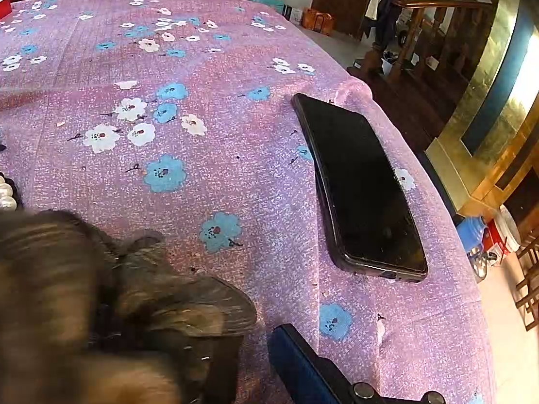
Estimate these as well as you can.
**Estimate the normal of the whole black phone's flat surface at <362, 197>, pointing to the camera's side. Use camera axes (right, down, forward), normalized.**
(0.32, -0.63, -0.70)

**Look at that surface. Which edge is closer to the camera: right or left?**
Left

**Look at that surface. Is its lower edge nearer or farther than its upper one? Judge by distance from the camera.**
Nearer

